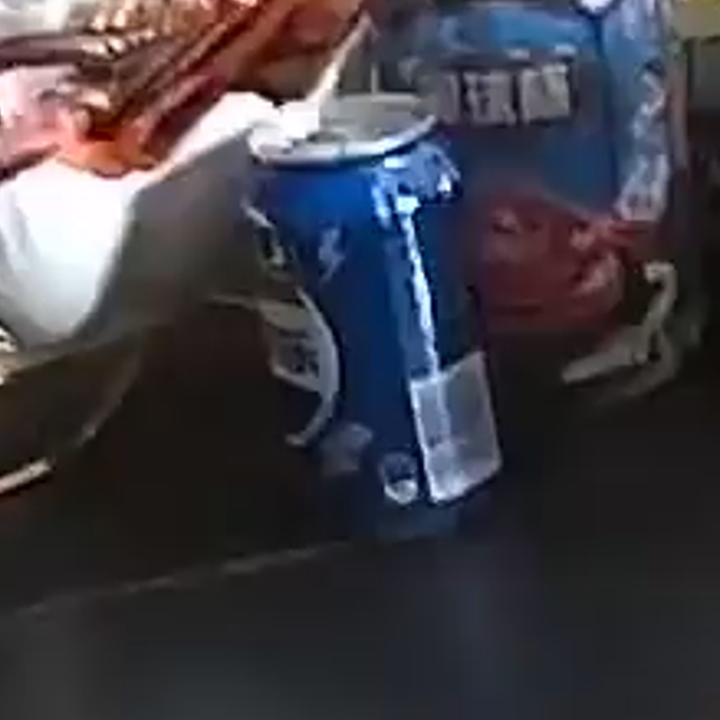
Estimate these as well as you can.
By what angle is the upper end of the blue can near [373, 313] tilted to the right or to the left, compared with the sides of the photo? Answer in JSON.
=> {"direction": "left", "degrees": 12}
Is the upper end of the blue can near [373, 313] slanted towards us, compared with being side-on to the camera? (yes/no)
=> yes
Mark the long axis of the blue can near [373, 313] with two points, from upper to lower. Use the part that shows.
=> [331, 98] and [420, 528]
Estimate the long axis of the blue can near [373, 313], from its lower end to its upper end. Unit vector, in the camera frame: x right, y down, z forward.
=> x=-0.20, y=-0.93, z=-0.32
